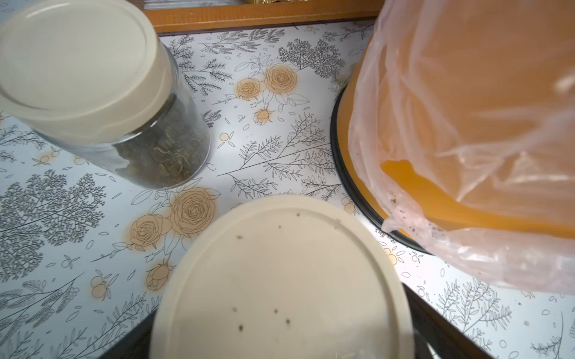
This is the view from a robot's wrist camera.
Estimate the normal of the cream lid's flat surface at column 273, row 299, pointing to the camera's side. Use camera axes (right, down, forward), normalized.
x=0.04, y=-0.24, z=-0.97
